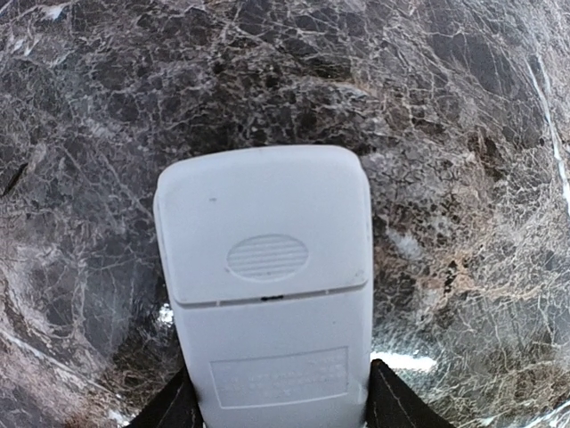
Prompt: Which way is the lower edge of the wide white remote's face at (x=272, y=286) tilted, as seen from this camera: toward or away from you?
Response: away from me

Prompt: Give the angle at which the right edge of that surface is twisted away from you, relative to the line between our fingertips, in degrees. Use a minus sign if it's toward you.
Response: 4

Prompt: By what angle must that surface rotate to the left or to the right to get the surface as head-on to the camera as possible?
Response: turn it to the left by 2°

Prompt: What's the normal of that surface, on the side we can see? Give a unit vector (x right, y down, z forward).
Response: [0.08, 0.15, -0.99]

